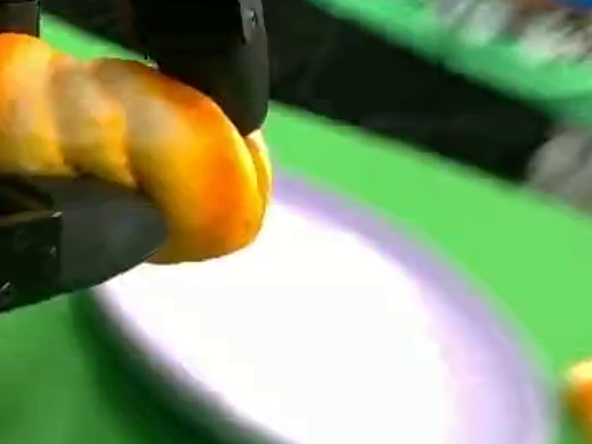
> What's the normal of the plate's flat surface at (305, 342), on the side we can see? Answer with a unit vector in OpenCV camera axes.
x=0.37, y=-0.83, z=-0.41
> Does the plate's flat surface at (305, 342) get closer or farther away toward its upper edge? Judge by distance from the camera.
farther away
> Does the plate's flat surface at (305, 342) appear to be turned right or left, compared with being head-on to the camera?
right
